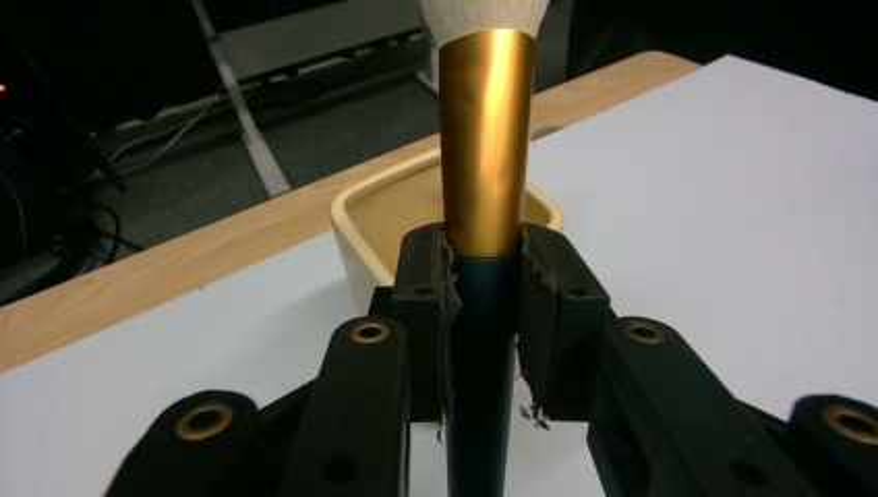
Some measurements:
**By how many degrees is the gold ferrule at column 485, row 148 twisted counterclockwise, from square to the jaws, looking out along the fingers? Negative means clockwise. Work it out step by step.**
Ends: upper column 492, row 29; lower column 479, row 256
Axis, lower to upper (right, down, forward): x=0.03, y=-0.97, z=-0.25
Fingers: x=0.00, y=-0.30, z=0.95
Result: -2

